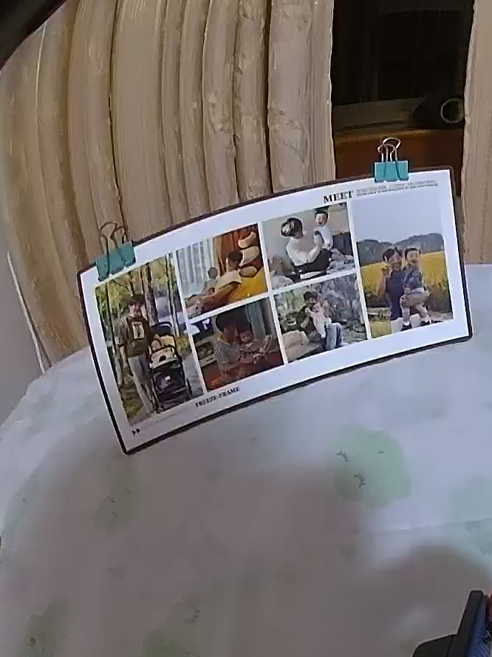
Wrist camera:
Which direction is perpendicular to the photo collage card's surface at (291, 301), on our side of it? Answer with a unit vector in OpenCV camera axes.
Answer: x=-0.07, y=0.08, z=-0.99
